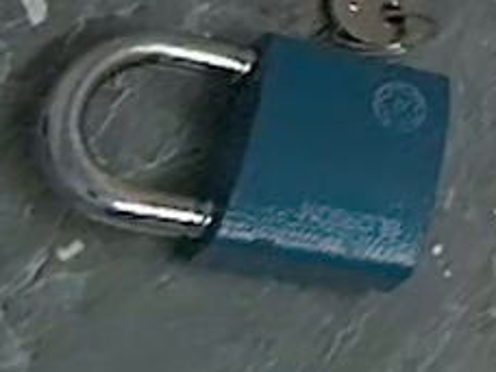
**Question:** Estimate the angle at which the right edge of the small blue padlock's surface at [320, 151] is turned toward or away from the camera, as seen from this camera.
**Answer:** 25° away from the camera

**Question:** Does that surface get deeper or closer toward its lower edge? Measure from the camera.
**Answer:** closer

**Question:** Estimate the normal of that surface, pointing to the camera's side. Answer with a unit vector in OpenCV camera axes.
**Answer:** (0.37, -0.35, -0.86)

